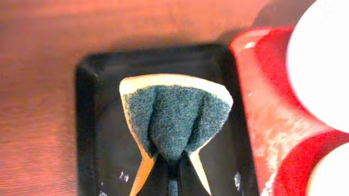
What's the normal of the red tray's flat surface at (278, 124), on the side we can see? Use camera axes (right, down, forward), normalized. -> x=0.03, y=-0.18, z=-0.98
